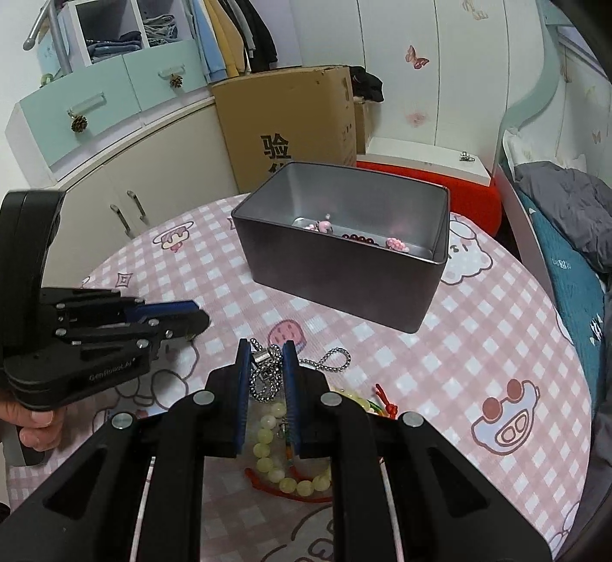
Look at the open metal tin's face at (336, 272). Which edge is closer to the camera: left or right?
the right edge
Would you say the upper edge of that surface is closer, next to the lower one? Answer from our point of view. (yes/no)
yes
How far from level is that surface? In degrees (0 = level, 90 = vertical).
90°
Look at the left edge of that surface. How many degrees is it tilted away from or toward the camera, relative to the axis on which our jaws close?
31° away from the camera
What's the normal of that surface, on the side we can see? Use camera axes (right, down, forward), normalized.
x=-0.43, y=0.69, z=-0.58
